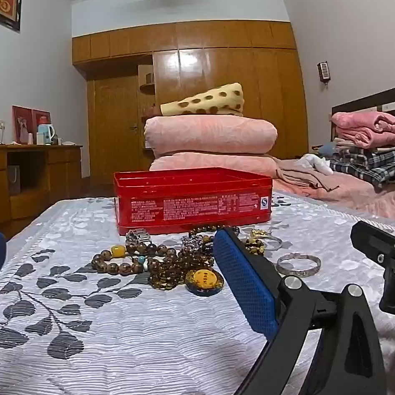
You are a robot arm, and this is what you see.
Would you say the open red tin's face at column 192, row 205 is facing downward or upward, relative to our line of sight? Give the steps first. Normal (right, down, forward): [0.34, 0.16, -0.93]
Result: down
